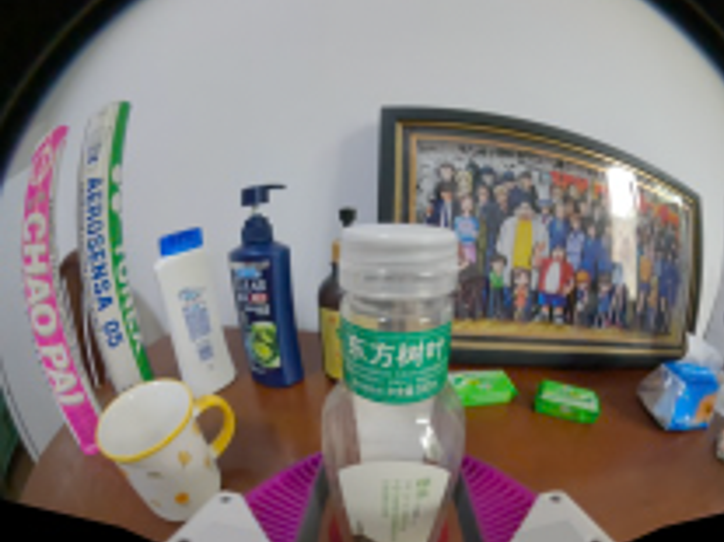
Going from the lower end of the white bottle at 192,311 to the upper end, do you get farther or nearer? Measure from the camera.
Nearer

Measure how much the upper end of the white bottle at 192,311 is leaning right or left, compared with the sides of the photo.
Left by 12 degrees

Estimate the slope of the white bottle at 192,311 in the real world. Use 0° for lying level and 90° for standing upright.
89 degrees

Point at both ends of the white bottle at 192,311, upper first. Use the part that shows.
180,231 and 215,390

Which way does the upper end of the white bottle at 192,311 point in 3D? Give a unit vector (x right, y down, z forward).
x=-0.02, y=-0.97, z=-0.24

